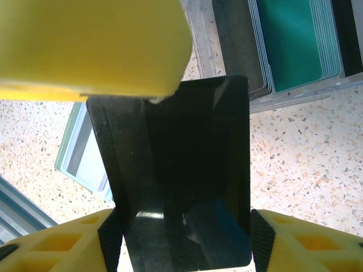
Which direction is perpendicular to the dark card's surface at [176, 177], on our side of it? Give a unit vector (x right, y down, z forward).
[0.02, 0.35, -0.94]
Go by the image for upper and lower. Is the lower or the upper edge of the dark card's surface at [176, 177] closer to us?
The upper edge
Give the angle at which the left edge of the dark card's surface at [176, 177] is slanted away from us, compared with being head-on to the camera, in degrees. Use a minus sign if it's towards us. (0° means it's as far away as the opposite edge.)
0
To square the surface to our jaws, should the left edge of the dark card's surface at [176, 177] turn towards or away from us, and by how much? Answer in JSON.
{"turn": "away", "degrees": 2}
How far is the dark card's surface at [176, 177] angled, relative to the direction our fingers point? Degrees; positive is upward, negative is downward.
5
